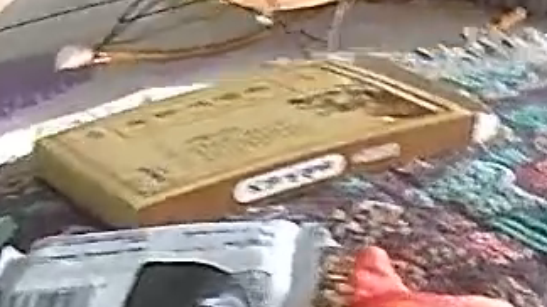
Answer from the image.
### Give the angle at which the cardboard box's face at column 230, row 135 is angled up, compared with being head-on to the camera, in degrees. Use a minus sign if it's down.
68

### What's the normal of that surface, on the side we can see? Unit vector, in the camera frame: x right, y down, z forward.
x=-0.04, y=-0.92, z=-0.39

